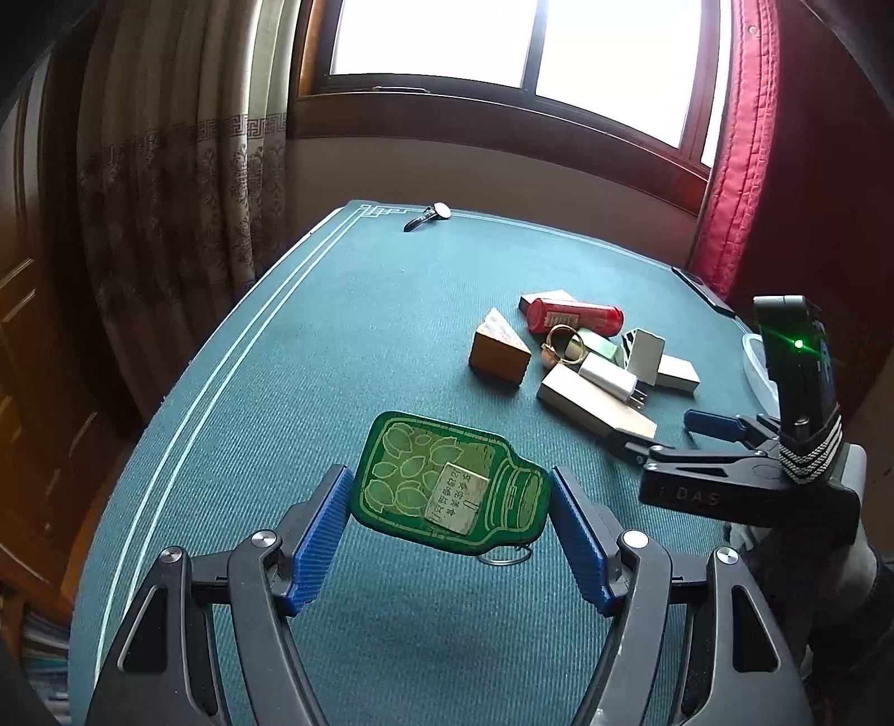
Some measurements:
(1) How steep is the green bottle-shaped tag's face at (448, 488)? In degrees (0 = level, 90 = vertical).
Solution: 25°
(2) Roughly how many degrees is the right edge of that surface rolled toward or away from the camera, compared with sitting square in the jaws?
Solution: toward by 2°
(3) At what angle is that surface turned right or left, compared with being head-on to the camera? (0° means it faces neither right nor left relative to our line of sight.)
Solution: left by 1°
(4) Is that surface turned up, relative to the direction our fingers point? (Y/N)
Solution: Y
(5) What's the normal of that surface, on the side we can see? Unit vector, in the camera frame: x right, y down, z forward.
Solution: [-0.02, -0.45, -0.89]
